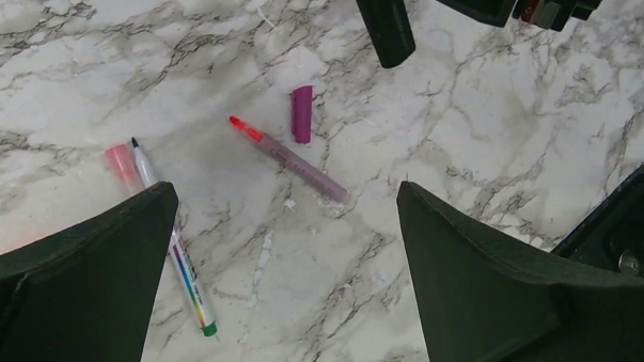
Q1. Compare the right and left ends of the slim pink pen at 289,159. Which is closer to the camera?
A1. left

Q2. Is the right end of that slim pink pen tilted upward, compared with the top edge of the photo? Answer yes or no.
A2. no

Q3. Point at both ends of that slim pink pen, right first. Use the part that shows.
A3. 348,202 and 229,117

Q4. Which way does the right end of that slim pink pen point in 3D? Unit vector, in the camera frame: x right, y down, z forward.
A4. (0.77, 0.54, 0.33)

